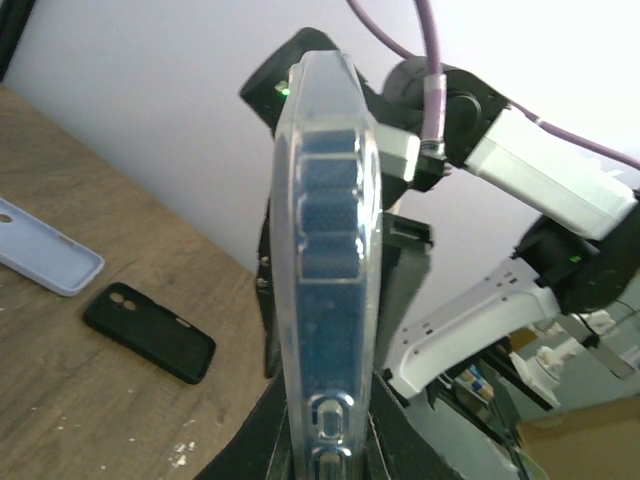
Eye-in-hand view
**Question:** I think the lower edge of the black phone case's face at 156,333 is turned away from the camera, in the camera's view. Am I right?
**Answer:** no

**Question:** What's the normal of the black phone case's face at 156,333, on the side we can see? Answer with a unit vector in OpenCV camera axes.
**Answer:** [0.61, -0.73, -0.30]

